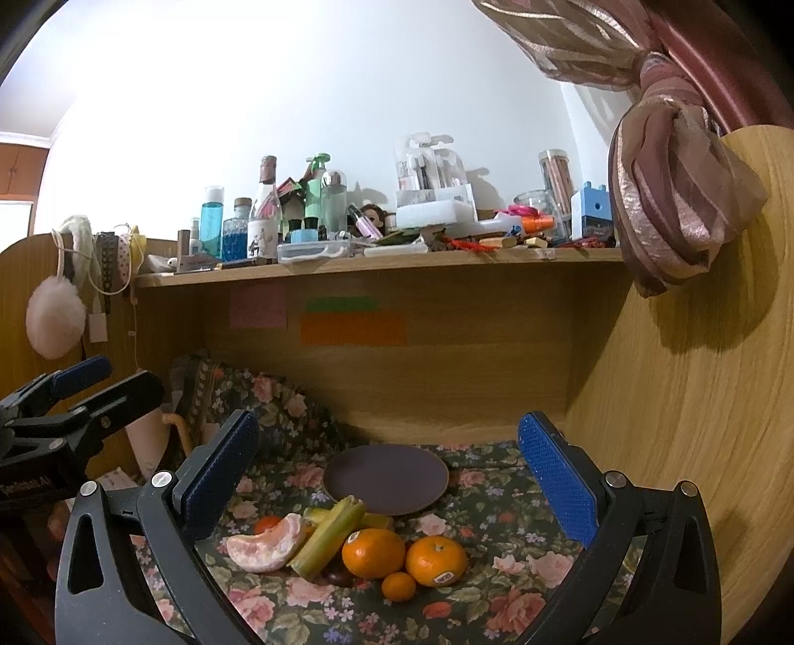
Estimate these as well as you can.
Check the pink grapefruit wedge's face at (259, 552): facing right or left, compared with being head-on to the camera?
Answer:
left
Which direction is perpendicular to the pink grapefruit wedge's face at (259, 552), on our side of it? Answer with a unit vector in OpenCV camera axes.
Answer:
(-0.20, -0.70, -0.68)
